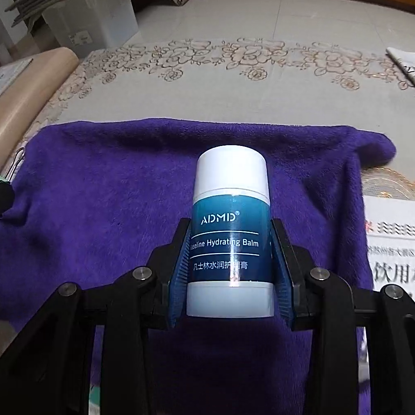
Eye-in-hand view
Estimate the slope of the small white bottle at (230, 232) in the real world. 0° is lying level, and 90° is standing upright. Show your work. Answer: Ends: lower (226, 317); upper (233, 145)
Axis, upper to lower (right, down, forward): (-0.08, 0.92, -0.39)
Up: (-0.20, -0.43, -0.88)
Result: 2 degrees
